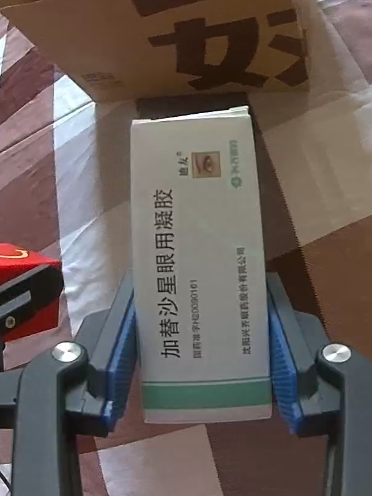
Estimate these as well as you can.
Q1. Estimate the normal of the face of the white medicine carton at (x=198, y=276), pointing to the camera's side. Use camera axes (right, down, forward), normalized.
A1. (-0.09, -0.05, -0.99)

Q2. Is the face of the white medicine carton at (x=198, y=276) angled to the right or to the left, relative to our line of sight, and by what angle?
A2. 4 deg left.

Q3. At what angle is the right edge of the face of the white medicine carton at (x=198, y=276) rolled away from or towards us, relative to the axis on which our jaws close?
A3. 4 deg towards.

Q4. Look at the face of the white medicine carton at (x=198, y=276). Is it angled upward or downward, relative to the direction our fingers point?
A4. Up.

